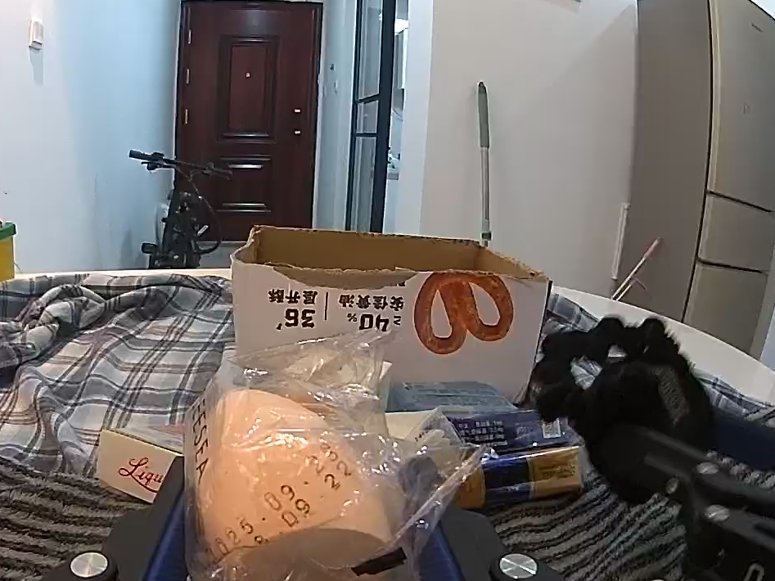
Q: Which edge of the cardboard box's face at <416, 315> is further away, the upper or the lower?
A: The lower edge
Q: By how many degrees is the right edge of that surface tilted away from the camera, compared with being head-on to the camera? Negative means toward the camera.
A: 14
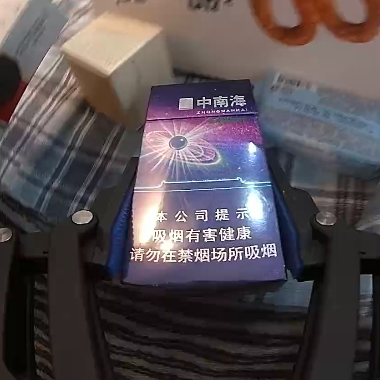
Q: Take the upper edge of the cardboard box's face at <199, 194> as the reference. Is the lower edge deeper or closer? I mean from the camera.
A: Closer
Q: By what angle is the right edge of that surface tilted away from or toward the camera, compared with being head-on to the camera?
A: Toward the camera by 6°
